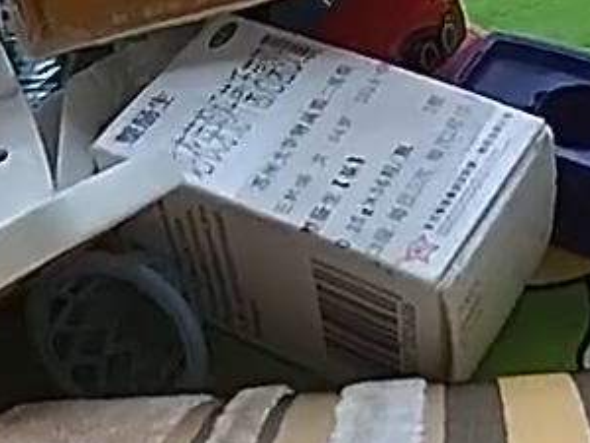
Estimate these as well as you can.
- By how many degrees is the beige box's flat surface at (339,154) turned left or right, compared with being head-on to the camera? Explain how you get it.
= Normal (right, down, forward): [-0.11, -0.65, -0.75]
Result: Left by 6 degrees.
